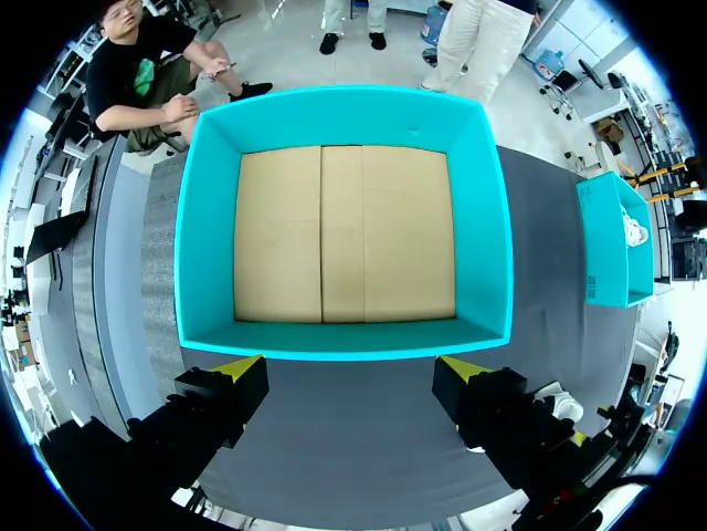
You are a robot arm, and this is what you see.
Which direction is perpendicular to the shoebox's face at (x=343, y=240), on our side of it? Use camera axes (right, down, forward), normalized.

[0.02, -0.03, -1.00]

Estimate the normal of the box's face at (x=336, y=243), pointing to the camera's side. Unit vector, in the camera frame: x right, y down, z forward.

[0.02, -0.03, -1.00]

